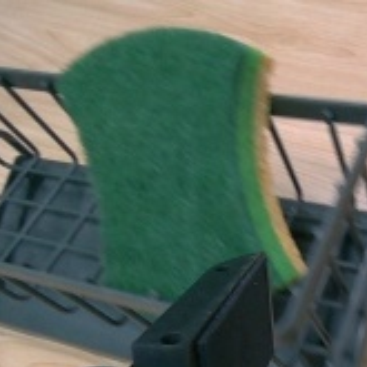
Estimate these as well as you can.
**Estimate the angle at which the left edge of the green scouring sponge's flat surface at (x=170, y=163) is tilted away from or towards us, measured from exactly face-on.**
37° away.

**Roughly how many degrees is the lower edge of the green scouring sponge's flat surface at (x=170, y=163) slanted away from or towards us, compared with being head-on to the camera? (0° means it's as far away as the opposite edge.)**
5° towards.

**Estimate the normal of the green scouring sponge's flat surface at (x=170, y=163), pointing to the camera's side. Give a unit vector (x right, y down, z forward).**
x=-0.58, y=-0.03, z=-0.82

